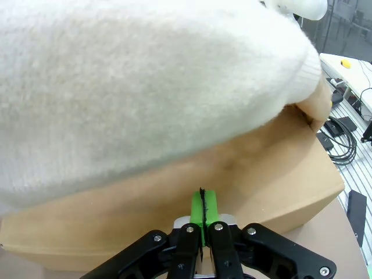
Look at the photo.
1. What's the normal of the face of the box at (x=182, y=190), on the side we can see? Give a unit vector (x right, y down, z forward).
x=0.01, y=-0.66, z=-0.75
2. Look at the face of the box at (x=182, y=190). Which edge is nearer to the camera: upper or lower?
Lower
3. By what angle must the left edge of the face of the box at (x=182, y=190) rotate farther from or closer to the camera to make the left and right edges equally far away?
Turn it closer to the camera by 1 degree
